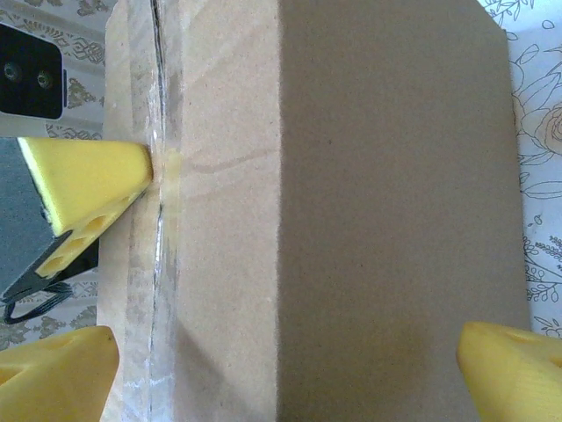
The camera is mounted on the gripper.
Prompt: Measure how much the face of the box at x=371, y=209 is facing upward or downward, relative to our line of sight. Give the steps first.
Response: Normal (right, down, forward): (0.65, -0.06, -0.76)
Result: 6 degrees up

